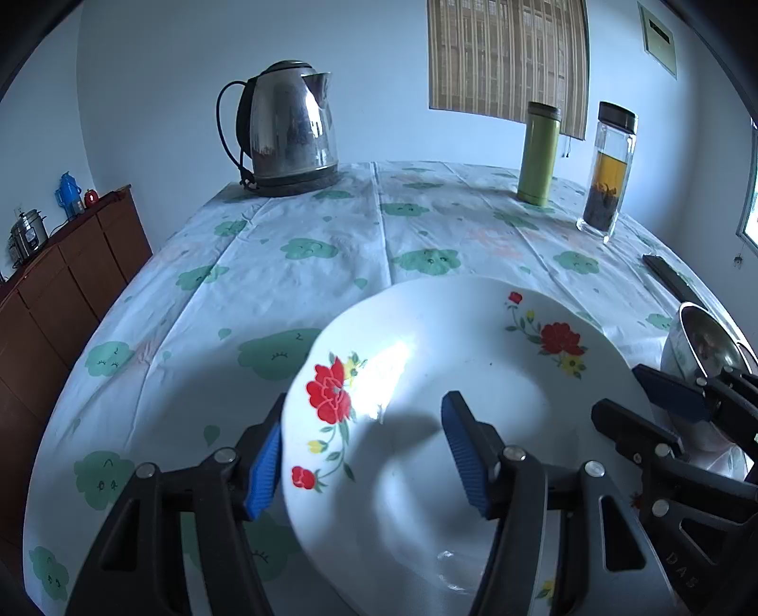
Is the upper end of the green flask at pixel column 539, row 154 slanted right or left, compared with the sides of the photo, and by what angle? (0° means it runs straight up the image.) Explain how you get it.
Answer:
Ends: upper column 544, row 103; lower column 531, row 204
Result: 7° right
